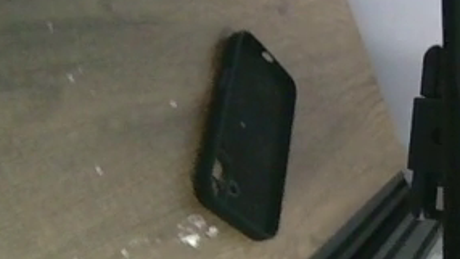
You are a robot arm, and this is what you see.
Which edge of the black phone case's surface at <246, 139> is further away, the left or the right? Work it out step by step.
Normal (right, down, forward): (0.80, -0.24, -0.55)
Result: the right edge
